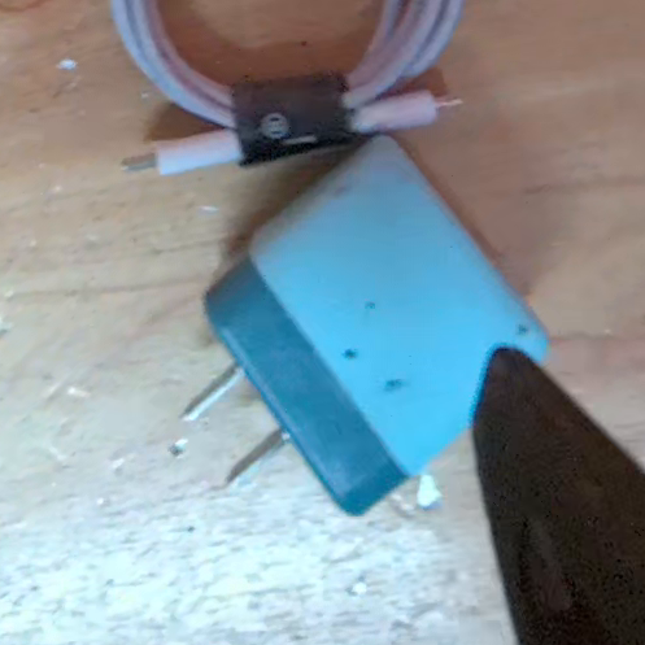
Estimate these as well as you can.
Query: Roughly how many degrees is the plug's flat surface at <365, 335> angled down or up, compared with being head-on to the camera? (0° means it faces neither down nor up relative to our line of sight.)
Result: Down by 15 deg.
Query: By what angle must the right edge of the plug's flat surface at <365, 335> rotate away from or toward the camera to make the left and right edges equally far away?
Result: Turn it toward the camera by 4 deg.
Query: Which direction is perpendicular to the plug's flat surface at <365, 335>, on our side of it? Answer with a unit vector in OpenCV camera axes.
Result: x=0.03, y=0.25, z=-0.97
